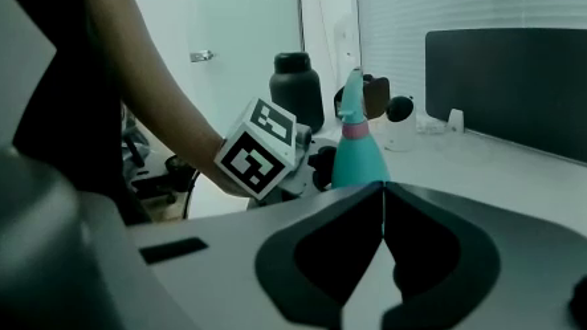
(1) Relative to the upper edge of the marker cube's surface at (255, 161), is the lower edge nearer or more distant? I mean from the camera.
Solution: More distant.
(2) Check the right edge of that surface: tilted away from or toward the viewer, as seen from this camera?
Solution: Toward.
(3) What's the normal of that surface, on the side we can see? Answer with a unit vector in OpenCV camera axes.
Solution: [-0.26, 0.54, -0.80]
